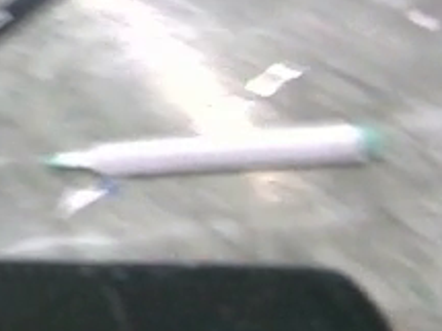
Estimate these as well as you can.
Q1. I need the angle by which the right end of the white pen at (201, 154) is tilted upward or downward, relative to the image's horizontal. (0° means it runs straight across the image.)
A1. Upward by 4 degrees

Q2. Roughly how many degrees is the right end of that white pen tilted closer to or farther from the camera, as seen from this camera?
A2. 0 degrees

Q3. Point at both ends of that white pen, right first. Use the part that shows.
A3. (382, 141) and (46, 165)

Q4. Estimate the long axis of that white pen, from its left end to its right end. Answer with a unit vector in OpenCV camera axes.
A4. [0.99, -0.11, 0.02]

